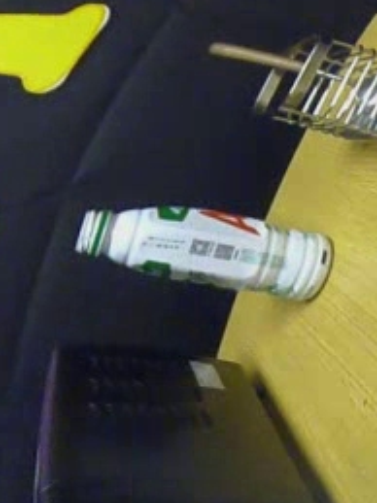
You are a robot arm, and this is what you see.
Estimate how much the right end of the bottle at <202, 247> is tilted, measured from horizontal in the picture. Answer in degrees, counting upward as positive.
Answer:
-9
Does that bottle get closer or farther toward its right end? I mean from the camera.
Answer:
Farther
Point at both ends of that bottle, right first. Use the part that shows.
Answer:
<327, 271> and <78, 232>
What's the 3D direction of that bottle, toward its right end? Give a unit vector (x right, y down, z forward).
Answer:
(0.97, 0.22, 0.13)
